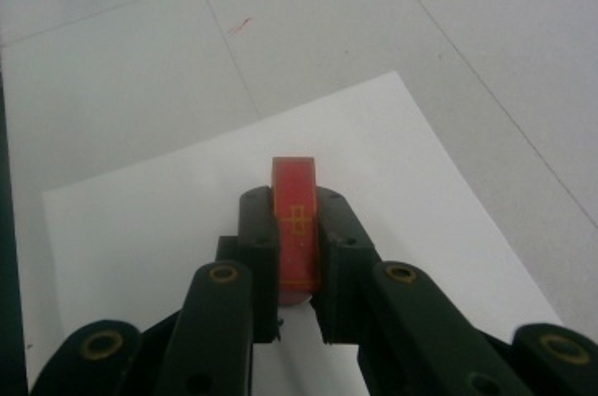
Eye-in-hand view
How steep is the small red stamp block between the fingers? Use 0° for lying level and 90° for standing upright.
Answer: 0 degrees.
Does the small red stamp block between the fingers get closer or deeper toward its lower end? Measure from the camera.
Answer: Closer.
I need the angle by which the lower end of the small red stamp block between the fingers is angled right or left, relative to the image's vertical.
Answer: Right by 2 degrees.
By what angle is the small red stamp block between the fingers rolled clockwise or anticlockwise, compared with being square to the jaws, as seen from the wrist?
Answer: 0 degrees.
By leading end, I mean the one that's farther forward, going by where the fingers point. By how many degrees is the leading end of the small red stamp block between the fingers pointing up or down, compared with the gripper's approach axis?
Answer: Up by 49 degrees.
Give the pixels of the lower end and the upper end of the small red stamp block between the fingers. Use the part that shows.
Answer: (300, 304) and (294, 156)
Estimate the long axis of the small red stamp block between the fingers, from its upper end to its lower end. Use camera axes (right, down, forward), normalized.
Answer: [0.04, 0.92, -0.39]
